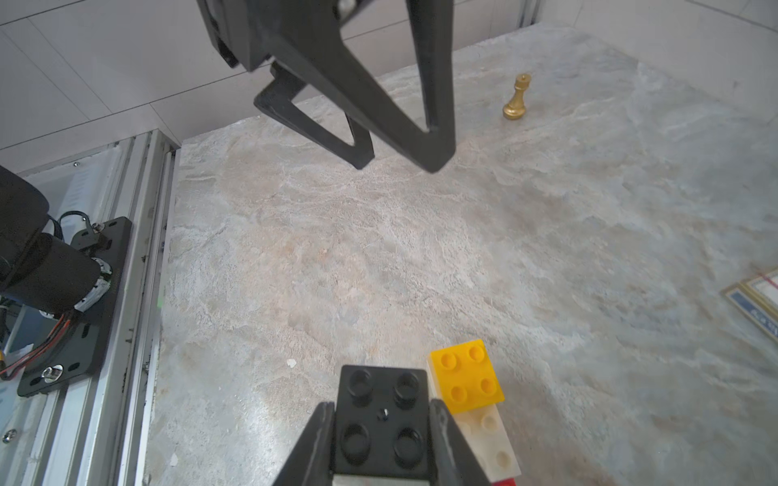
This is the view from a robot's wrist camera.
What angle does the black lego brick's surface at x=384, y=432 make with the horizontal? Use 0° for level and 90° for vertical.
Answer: 8°
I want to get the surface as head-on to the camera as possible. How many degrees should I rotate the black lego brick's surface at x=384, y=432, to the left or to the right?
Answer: Turn it left by 1°
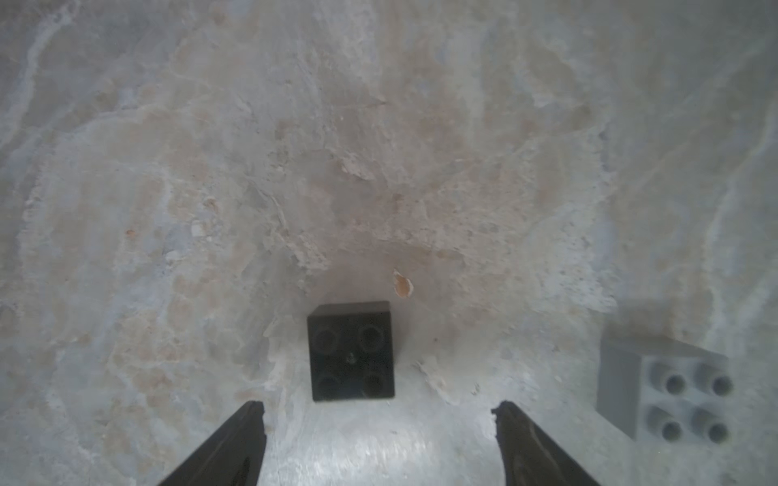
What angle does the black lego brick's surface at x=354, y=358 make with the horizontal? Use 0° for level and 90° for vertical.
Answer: 2°
